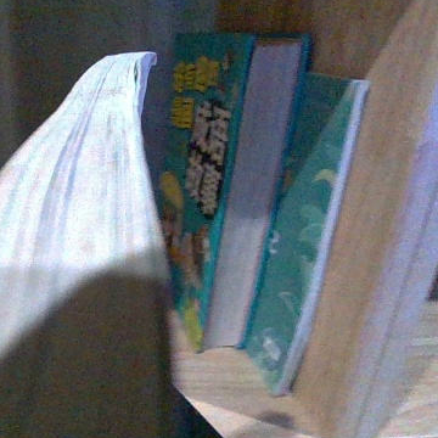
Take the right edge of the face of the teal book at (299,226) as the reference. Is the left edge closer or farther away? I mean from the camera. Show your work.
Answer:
Normal (right, down, forward): x=-0.93, y=0.04, z=-0.37
Result: farther away
